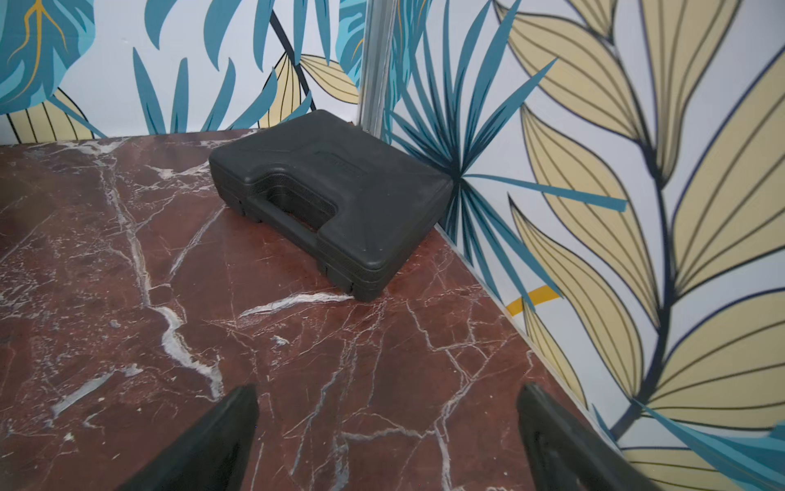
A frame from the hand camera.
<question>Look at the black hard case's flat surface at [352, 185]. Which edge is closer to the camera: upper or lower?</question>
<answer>Lower</answer>
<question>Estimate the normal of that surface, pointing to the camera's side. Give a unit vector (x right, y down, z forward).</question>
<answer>[0.18, -0.67, -0.72]</answer>
